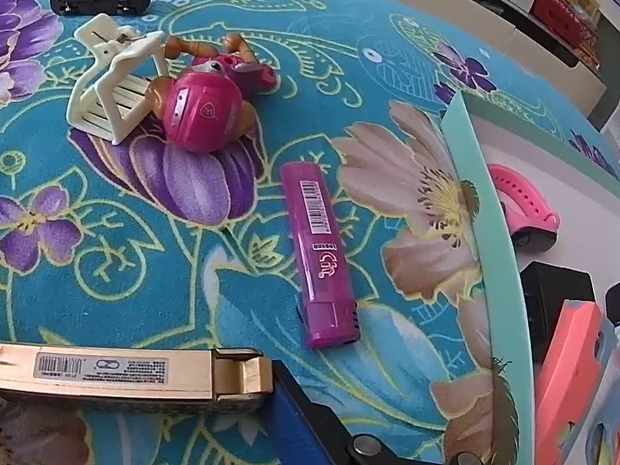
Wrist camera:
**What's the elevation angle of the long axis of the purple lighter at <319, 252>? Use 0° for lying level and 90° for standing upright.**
0 degrees

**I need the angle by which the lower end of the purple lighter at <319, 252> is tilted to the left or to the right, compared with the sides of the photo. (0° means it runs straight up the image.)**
right by 12 degrees

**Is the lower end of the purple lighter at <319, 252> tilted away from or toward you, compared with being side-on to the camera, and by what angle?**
toward by 30 degrees

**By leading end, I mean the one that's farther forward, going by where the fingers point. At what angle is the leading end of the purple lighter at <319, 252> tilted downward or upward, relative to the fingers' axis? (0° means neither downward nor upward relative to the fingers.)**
up by 46 degrees

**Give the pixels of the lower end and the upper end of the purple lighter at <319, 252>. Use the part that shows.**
<334, 345> and <296, 160>

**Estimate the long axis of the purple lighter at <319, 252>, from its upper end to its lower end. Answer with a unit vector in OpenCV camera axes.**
x=0.18, y=0.84, z=-0.52

